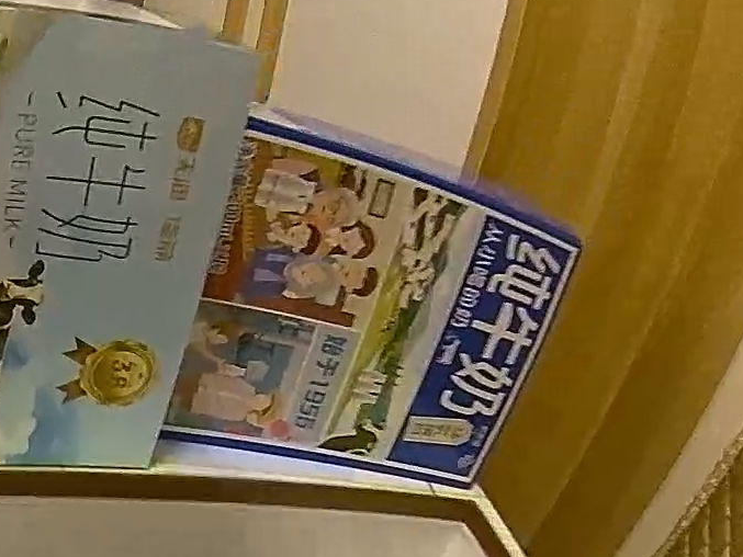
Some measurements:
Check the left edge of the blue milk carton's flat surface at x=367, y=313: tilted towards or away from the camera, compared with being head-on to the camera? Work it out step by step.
Normal (right, down, forward): [0.40, 0.41, -0.82]
Result: Towards the camera.
